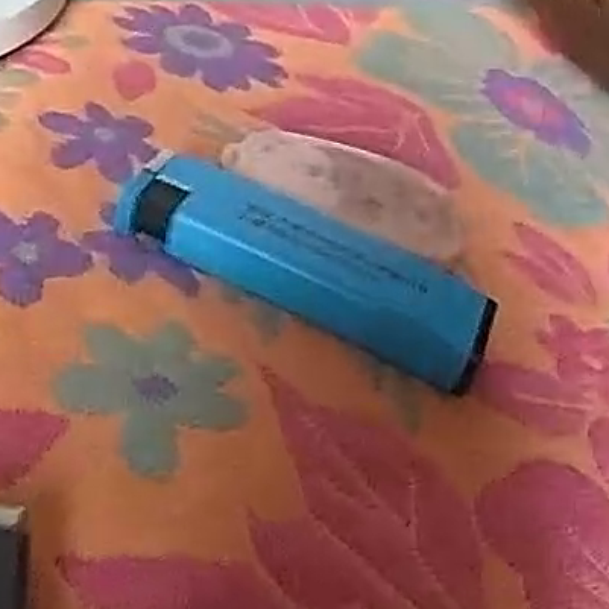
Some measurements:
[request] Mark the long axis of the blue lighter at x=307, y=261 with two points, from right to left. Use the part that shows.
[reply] x=485, y=353 and x=125, y=179
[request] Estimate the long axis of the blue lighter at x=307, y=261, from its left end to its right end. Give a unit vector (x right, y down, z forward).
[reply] [0.90, 0.43, -0.10]
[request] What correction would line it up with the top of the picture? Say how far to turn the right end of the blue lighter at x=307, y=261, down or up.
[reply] turn it up by 26°
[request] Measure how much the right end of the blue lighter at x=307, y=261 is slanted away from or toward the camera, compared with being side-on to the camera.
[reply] toward by 7°
